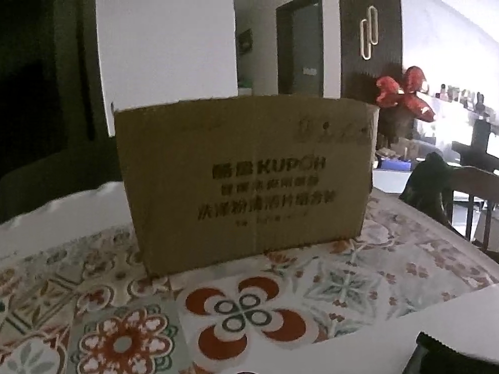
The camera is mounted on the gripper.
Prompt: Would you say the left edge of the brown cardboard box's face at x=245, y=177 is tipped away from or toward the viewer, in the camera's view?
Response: Toward.

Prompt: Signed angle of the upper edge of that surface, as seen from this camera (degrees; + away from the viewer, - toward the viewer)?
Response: -16

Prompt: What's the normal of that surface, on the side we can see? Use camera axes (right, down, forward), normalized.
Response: (0.34, 0.29, -0.89)

